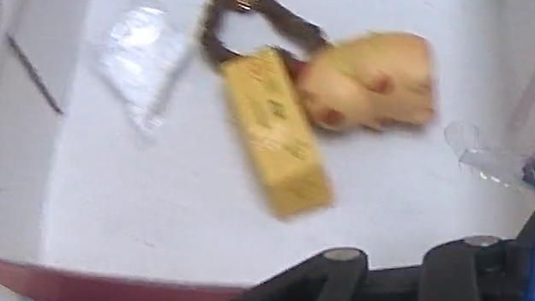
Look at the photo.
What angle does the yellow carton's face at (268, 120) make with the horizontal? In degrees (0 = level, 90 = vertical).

1 degree

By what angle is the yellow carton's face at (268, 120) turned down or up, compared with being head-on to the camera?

up by 26 degrees

